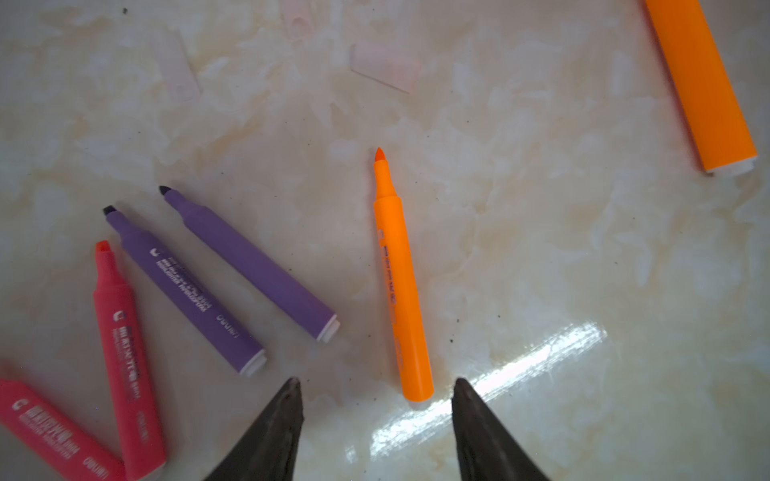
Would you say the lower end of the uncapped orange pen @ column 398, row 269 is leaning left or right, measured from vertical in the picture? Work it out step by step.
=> Ends: lower column 419, row 402; upper column 378, row 148
Result: right
